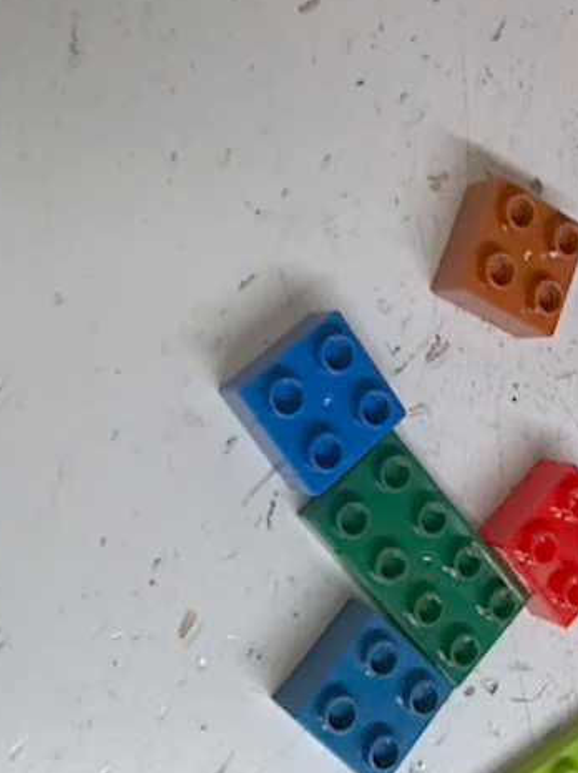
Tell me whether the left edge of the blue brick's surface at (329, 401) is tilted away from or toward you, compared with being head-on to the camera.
Toward me
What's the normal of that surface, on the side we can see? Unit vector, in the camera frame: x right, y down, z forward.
[0.26, 0.02, -0.97]
